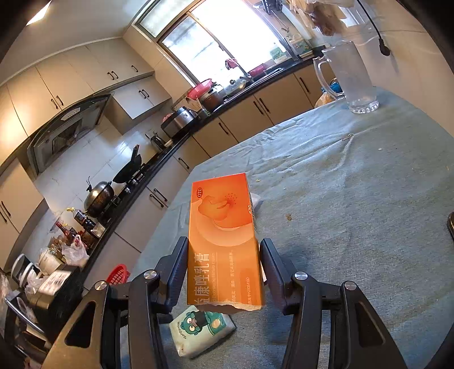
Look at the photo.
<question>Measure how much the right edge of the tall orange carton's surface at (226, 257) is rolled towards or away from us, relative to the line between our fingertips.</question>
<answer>towards by 8 degrees</answer>
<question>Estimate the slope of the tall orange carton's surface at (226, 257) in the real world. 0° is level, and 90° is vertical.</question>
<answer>35 degrees</answer>
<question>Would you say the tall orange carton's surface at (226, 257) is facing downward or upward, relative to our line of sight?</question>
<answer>up</answer>
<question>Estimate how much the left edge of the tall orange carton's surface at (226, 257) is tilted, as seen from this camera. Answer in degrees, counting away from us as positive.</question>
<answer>7</answer>
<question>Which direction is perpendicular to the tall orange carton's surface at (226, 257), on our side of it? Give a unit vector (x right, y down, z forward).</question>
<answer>x=-0.12, y=-0.59, z=-0.80</answer>
